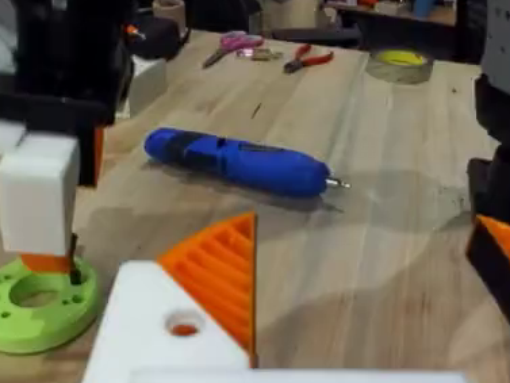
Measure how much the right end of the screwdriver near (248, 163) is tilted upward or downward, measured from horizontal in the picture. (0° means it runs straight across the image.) Downward by 13 degrees
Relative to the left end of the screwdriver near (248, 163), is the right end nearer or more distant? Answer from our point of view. Nearer
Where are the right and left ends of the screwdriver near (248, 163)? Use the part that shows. (349, 186) and (145, 140)
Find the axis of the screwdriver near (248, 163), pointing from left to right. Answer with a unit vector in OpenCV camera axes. (0.92, 0.23, -0.33)
